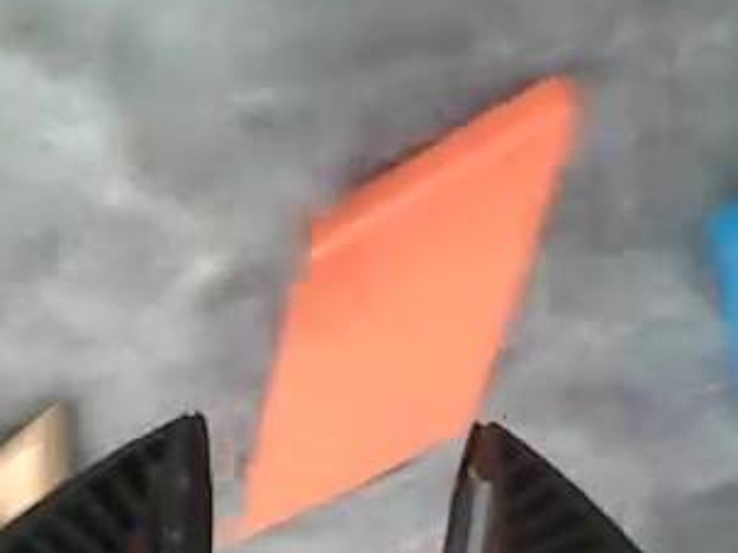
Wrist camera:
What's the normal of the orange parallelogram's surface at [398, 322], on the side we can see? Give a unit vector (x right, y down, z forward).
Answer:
x=0.05, y=0.59, z=-0.81
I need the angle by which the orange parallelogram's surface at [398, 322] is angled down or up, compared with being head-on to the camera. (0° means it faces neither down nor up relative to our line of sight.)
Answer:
down by 39°
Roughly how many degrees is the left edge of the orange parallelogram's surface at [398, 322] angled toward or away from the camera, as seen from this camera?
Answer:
toward by 5°
